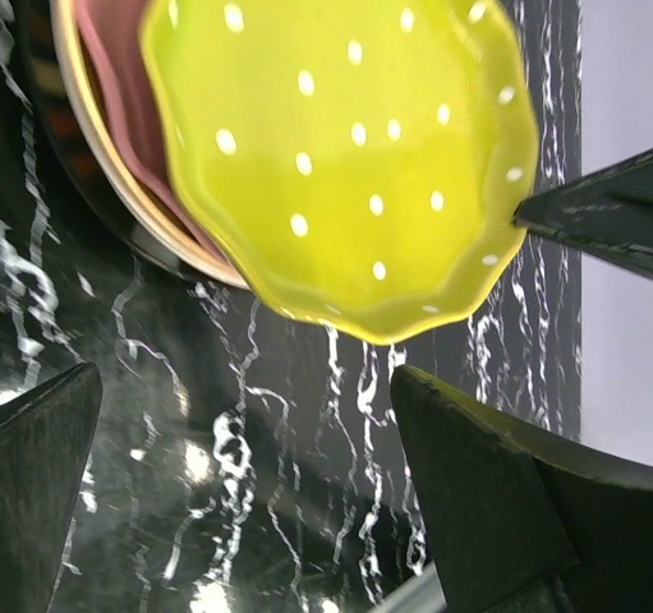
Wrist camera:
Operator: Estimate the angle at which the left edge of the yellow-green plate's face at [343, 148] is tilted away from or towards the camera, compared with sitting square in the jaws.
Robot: Towards by 28°
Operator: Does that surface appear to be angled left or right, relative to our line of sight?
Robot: Right
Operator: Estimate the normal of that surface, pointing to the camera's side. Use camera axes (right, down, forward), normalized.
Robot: [0.60, -0.02, -0.80]
